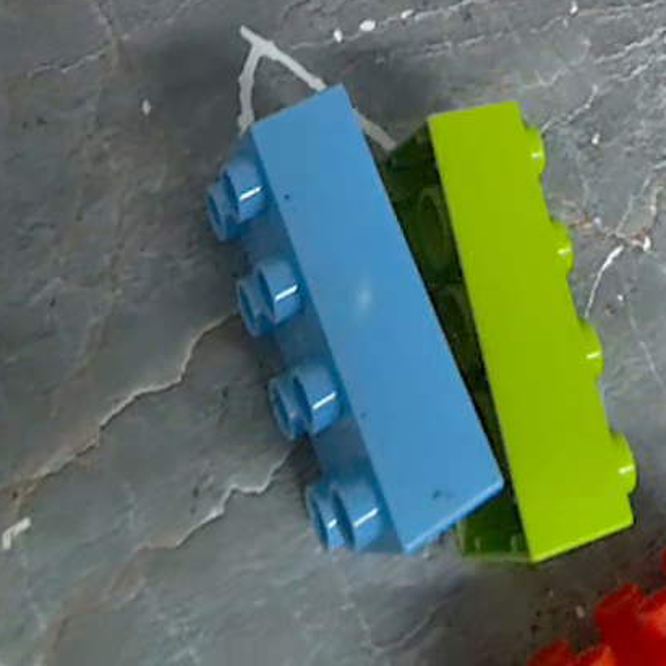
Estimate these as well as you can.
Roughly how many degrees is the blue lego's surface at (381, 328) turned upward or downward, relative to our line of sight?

Upward by 7 degrees.

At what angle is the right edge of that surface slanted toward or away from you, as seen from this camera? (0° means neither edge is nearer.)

Away from me by 17 degrees.

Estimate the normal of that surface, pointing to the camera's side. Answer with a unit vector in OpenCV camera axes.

x=0.25, y=-0.11, z=-0.96

